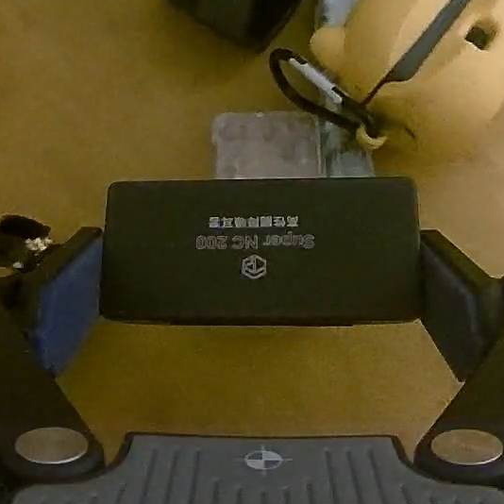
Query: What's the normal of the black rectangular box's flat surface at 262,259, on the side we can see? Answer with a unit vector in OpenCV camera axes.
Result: (-0.10, -0.28, -0.96)
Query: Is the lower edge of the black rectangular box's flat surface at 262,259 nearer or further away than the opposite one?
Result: Nearer
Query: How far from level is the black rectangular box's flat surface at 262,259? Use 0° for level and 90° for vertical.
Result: 6°
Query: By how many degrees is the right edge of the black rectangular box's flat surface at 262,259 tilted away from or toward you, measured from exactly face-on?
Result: 5° toward
